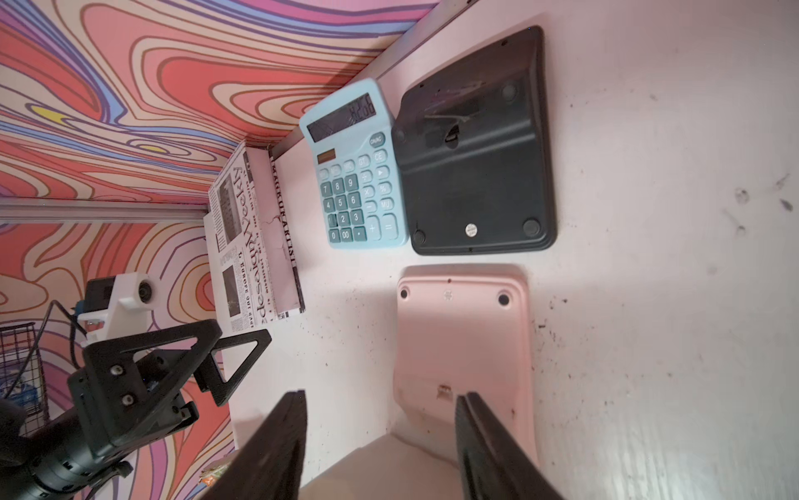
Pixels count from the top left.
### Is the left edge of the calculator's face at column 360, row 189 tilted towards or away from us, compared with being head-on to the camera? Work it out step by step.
Normal (right, down, forward): [-0.59, 0.22, -0.78]
Result: Away.

